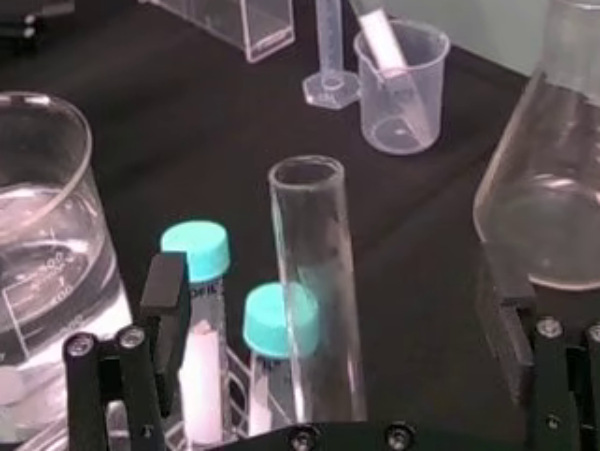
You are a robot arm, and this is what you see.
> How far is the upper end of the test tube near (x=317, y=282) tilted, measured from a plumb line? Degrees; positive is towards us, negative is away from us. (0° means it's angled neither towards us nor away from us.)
-9
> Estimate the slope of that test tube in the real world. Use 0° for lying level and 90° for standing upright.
81 deg.
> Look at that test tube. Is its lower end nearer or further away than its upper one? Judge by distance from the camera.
Further away.
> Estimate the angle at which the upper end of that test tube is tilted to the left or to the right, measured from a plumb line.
2 deg to the left.
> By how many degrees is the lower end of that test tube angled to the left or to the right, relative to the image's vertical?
7 deg to the right.
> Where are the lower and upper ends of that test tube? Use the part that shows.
(x=334, y=423) and (x=301, y=156)
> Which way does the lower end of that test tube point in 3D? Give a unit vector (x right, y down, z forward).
[0.11, 0.79, 0.60]
